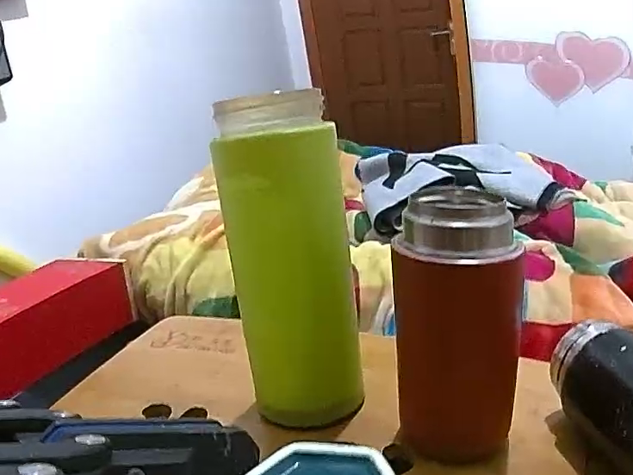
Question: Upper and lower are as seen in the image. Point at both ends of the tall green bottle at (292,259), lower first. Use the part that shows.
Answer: (310,428) and (274,93)

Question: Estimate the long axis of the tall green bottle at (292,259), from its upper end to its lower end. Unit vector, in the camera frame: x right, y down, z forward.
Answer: (0.08, 0.96, 0.26)

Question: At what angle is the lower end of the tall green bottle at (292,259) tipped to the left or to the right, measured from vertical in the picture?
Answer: right by 6°

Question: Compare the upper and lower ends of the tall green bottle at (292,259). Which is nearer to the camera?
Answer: upper

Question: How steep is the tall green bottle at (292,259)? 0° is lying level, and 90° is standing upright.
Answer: 88°

